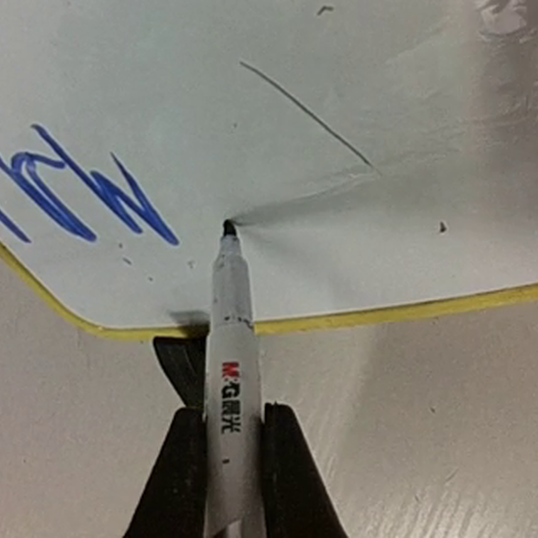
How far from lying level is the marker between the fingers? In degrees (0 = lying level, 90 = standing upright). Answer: 34 degrees
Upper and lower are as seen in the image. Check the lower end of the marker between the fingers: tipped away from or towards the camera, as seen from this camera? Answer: Towards the camera
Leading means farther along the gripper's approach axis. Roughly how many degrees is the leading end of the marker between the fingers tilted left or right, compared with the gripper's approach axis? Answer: 1 degree left
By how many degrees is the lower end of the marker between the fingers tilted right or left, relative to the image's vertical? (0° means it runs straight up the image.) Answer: 1 degree right
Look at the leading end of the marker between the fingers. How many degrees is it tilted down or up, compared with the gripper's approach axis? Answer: 3 degrees up
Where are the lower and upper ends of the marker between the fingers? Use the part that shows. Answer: (236,537) and (229,221)
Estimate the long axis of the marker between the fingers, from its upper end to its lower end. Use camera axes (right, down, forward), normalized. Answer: [0.07, 0.68, -0.73]
